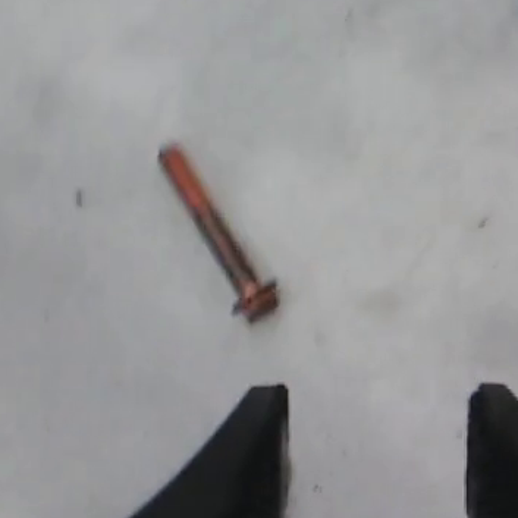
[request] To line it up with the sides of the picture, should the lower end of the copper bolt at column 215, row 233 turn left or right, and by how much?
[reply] Turn it left by 30 degrees.
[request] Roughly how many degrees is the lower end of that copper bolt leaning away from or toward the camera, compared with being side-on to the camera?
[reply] Toward by 7 degrees.
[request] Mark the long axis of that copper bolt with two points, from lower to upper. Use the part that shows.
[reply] column 264, row 316 and column 165, row 147
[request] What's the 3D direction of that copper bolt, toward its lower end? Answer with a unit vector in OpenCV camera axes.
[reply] (0.50, 0.86, -0.05)
